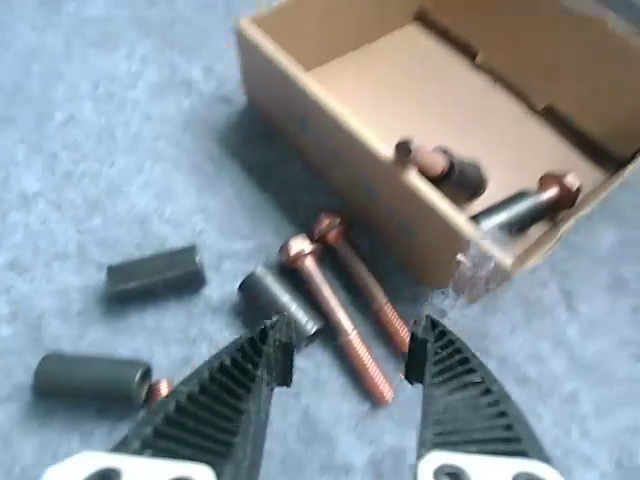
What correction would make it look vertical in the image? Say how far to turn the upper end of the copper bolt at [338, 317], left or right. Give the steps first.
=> Ends: upper [291, 237]; lower [387, 403]
Result: turn it 30 degrees right
